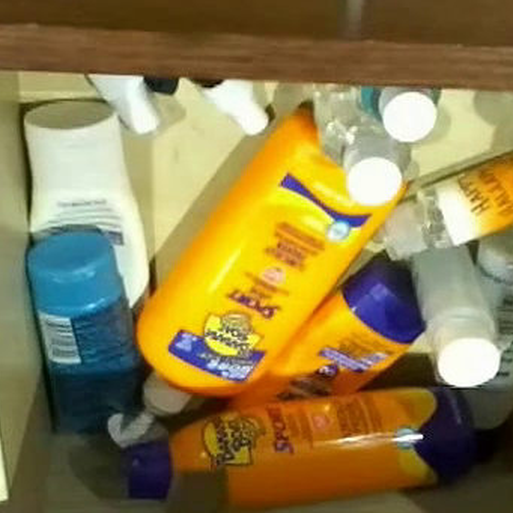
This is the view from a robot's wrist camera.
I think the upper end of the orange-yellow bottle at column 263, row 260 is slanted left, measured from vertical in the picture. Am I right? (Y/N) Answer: N
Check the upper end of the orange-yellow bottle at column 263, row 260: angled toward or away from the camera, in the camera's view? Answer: toward the camera
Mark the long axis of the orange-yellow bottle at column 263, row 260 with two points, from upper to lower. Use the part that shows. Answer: column 350, row 130 and column 177, row 388
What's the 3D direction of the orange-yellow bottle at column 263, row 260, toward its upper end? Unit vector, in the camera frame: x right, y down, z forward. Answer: x=0.51, y=-0.76, z=-0.42
